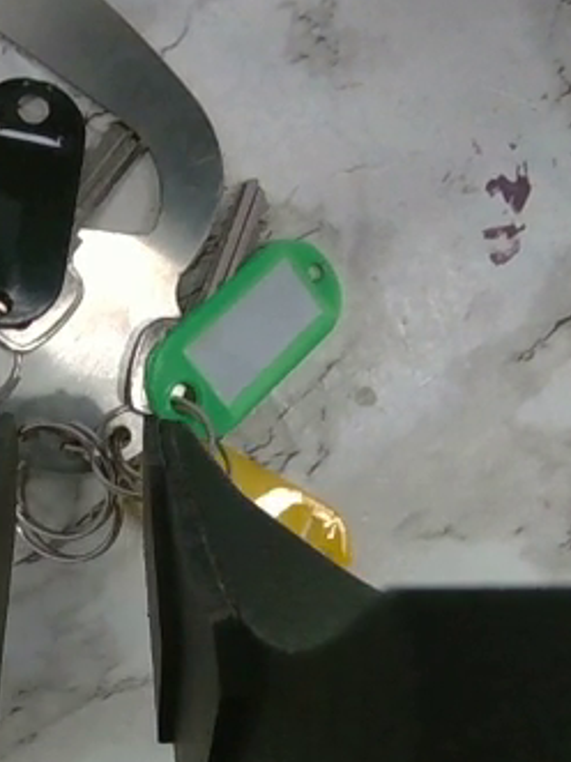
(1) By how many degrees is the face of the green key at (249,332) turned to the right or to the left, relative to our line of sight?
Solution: 29 degrees right.
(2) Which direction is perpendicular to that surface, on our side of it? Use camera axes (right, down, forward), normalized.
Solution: [0.52, -0.07, -0.85]
